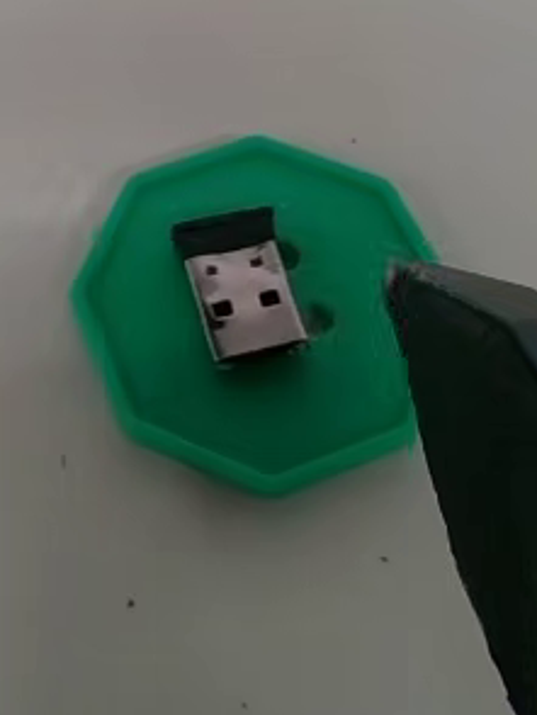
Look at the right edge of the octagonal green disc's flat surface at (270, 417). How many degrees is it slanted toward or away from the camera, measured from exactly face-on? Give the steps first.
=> Normal (right, down, forward): (0.06, -0.41, -0.91)
Result: 4 degrees away from the camera
